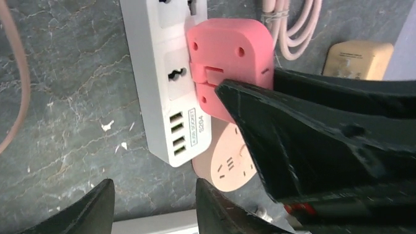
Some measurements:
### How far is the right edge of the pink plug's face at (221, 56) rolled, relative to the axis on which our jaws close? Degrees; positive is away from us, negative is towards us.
-52

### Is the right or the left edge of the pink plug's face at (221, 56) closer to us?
right

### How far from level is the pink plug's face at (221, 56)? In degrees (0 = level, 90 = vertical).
89 degrees

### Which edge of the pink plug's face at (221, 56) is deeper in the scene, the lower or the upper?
lower

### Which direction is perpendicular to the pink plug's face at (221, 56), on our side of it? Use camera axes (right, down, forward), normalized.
x=-0.69, y=0.45, z=-0.56

